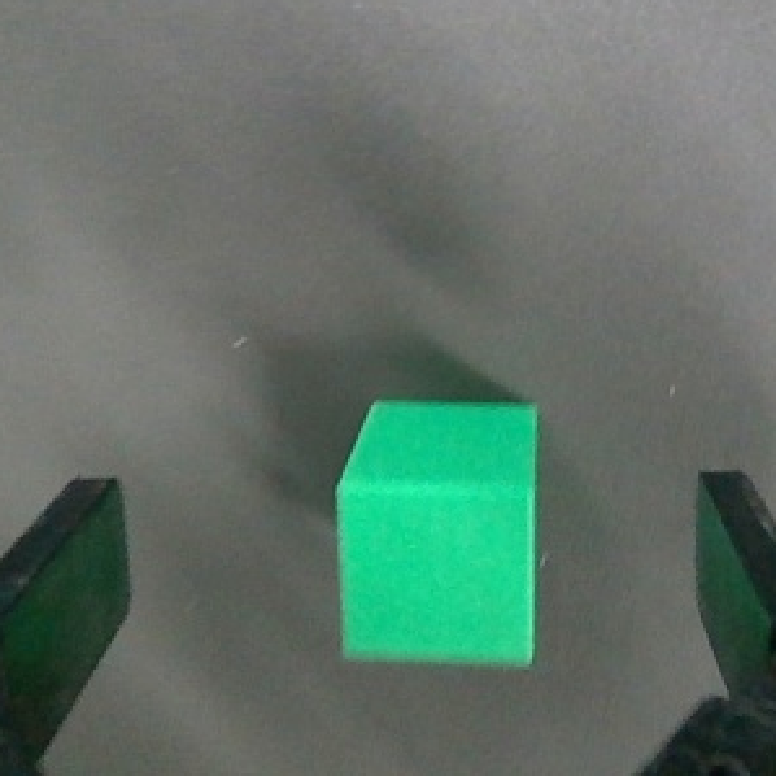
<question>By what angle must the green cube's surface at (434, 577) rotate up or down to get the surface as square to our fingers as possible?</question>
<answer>turn it 3° up</answer>
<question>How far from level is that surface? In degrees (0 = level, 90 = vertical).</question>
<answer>4°</answer>
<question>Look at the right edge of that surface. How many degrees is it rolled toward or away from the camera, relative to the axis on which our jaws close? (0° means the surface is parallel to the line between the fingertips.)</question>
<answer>5° toward</answer>
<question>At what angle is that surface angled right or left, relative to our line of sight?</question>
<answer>9° left</answer>
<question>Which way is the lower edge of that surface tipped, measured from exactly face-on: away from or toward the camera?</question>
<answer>away</answer>
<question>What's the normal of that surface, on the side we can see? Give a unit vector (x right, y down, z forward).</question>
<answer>(-0.18, 0.35, -0.92)</answer>
